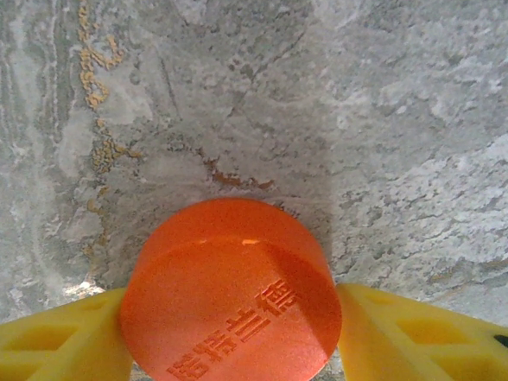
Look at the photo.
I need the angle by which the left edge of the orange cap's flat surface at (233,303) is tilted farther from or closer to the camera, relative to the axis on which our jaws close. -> 0°
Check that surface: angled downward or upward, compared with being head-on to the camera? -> down
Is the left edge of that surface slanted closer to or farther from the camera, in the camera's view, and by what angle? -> 0°
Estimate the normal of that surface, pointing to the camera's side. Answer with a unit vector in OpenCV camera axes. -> (0.06, 0.41, -0.91)
